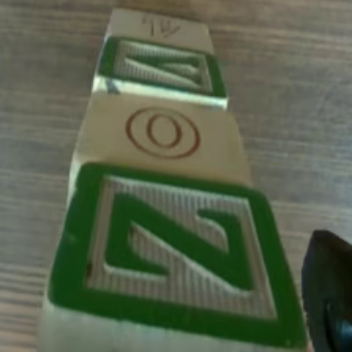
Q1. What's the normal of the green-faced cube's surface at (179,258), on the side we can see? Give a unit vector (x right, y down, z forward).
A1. x=0.22, y=-0.81, z=-0.55

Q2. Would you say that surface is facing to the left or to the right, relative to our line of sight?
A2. Right

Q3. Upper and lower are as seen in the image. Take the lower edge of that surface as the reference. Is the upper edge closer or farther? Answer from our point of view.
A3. Farther

